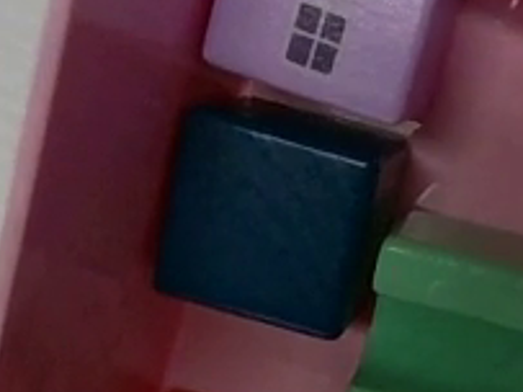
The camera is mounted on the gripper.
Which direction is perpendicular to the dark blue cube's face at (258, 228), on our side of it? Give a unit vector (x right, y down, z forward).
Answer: x=-0.24, y=0.13, z=-0.96
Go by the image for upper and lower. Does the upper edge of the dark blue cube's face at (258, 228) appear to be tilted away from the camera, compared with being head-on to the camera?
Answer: no
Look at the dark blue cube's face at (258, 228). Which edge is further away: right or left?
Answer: left
